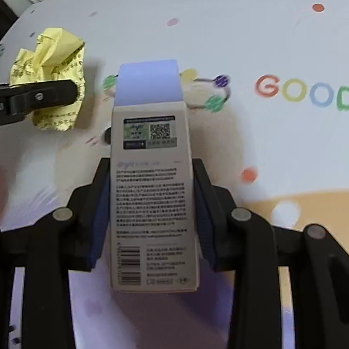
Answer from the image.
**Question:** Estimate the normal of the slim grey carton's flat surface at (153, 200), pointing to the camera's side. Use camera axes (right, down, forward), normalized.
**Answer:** [-0.06, -0.18, -0.98]

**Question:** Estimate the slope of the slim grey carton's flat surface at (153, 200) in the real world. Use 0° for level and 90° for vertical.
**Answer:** 18 degrees.

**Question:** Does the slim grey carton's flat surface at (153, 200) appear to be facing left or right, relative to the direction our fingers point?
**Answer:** Left.

